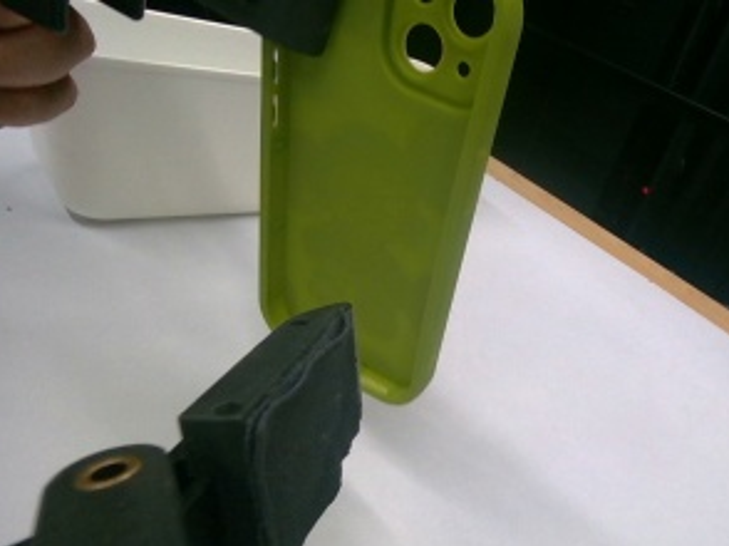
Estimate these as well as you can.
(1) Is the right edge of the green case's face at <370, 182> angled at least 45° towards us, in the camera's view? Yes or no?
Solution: no
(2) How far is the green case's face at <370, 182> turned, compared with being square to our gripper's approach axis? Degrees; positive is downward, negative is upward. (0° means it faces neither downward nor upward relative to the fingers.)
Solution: 5
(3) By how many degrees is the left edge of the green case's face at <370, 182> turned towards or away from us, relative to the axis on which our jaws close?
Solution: 22° away from us
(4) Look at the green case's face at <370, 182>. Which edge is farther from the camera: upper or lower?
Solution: the lower edge
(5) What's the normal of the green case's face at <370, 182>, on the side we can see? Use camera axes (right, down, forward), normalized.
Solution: [-0.59, 0.33, -0.74]
